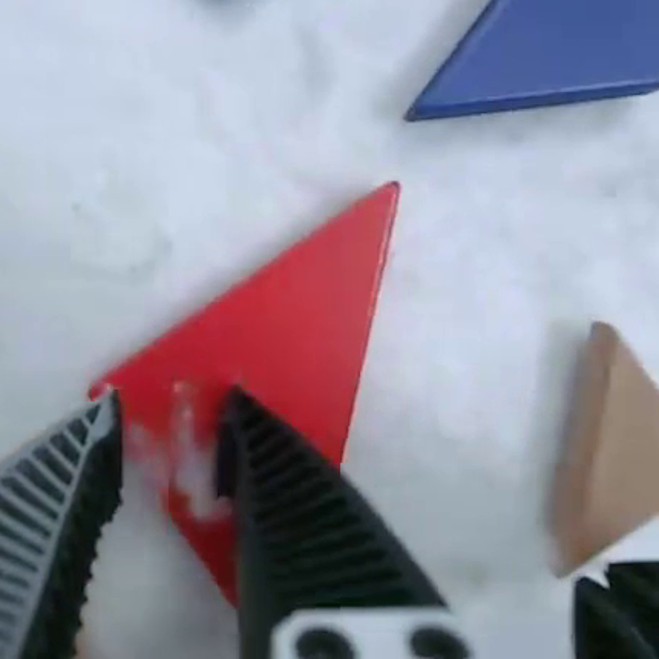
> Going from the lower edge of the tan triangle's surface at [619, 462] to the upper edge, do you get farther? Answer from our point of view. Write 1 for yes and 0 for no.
0
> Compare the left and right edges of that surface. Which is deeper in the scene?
Right.
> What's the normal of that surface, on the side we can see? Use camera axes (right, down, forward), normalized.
x=0.14, y=0.29, z=-0.95
